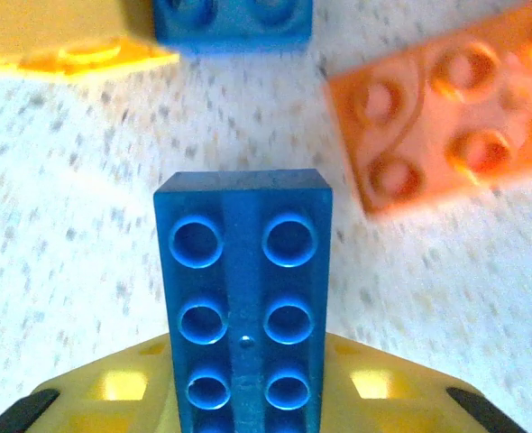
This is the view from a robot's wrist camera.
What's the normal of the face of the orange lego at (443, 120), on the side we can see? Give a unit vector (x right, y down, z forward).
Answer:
(-0.11, 0.25, -0.96)
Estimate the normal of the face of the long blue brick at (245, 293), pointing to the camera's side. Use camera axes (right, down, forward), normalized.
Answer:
(0.02, 0.28, -0.96)
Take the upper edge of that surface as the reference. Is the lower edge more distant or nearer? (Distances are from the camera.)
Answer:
more distant
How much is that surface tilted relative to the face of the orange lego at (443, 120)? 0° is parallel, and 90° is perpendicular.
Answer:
7°
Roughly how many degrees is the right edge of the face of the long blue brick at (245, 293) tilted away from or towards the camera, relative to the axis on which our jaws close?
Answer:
2° towards the camera
